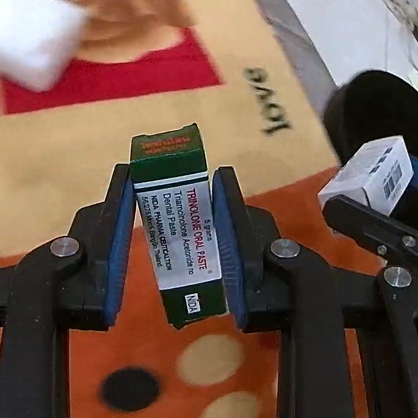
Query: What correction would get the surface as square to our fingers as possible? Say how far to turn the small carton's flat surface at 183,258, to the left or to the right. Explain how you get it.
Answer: Normal (right, down, forward): (0.11, 0.50, -0.86)
Fingers: (-0.10, -0.55, 0.83)
Result: 0 deg
